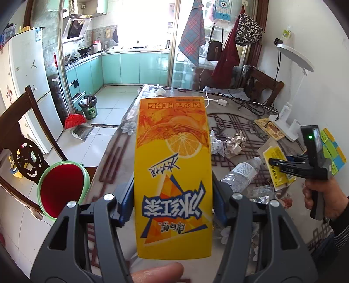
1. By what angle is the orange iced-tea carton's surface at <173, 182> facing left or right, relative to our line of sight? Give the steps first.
Normal (right, down, forward): (-0.01, -0.31, -0.95)
Result: 1° left
